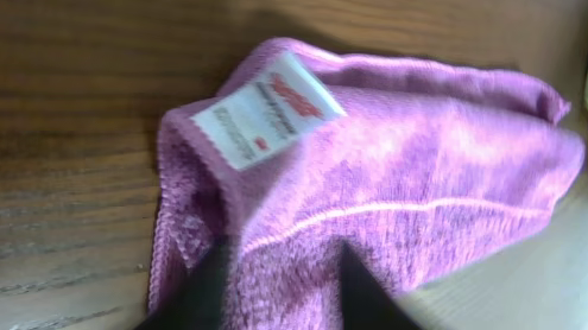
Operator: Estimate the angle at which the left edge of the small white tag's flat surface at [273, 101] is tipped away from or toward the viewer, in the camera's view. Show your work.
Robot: Normal (right, down, forward): [-0.14, -0.08, -0.99]
Result: 11° away.
